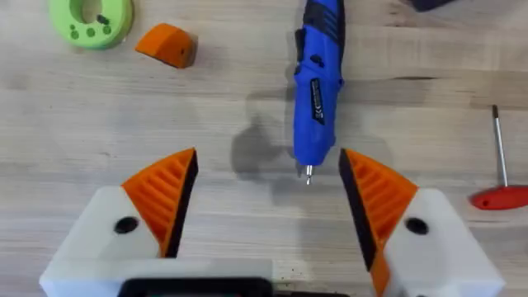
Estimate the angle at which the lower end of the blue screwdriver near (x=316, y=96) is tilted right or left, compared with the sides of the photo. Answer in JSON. {"direction": "left", "degrees": 5}
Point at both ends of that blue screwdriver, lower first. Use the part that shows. (x=309, y=184) and (x=324, y=0)
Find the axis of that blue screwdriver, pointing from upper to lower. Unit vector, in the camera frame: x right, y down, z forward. [-0.07, 0.99, 0.10]
